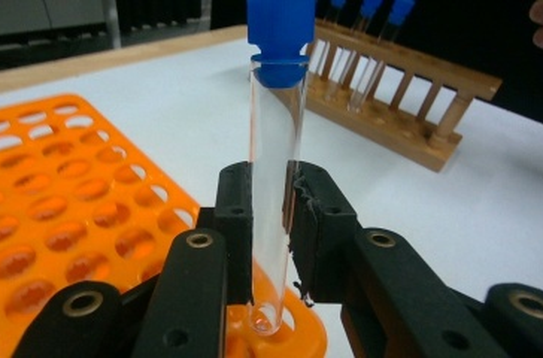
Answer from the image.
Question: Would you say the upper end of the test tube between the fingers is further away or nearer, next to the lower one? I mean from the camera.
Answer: nearer

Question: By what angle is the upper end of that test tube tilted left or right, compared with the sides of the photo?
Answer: 3° right

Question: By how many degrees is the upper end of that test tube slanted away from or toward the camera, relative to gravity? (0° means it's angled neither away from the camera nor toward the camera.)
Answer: 12° away

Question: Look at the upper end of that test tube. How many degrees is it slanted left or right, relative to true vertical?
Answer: 10° left

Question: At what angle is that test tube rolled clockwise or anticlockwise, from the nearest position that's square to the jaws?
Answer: 0°

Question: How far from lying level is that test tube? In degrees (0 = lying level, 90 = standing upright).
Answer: 74°

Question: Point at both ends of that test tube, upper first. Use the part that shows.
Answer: (279, 56) and (265, 335)

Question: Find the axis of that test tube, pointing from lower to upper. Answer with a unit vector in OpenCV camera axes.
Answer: (0.04, -0.89, -0.45)

